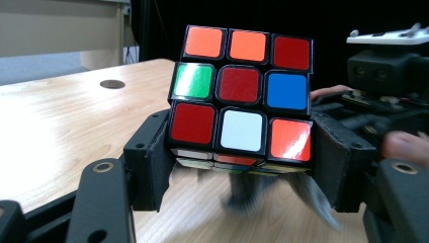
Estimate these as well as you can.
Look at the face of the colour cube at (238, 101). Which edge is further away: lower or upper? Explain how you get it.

Normal (right, down, forward): x=-0.04, y=-0.27, z=-0.96
Result: upper

